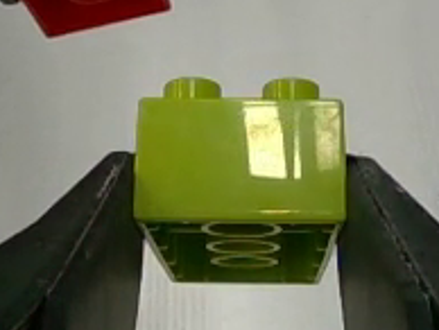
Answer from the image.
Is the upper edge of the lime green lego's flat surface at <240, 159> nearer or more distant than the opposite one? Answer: More distant.
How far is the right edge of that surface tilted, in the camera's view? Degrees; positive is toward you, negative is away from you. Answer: 3
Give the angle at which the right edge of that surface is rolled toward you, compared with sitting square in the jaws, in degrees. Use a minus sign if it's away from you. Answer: 2
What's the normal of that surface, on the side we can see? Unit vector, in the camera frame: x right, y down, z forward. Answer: (-0.07, -0.26, -0.96)
